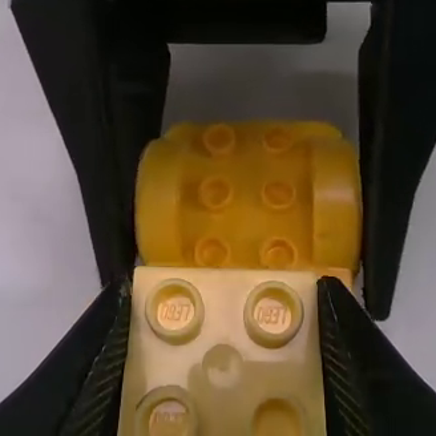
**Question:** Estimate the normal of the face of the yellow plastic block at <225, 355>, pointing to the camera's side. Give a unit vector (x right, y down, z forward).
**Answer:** (-0.09, -0.34, -0.93)

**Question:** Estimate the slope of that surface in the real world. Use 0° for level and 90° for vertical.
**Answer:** 1°

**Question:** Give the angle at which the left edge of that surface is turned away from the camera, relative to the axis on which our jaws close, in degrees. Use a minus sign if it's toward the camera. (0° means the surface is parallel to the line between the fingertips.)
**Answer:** 5

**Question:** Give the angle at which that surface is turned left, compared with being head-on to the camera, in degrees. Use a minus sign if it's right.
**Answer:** 4

